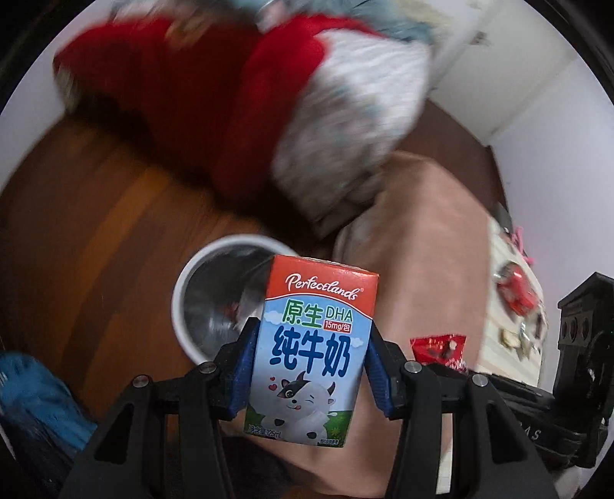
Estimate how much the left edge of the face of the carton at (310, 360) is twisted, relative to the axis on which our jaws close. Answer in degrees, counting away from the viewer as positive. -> -1
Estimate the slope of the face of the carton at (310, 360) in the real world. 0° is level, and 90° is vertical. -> 17 deg
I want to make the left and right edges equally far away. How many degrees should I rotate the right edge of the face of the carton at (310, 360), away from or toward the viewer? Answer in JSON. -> {"turn": "toward", "degrees": 2}
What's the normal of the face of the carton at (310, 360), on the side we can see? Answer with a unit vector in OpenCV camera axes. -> (0.03, -0.25, -0.97)
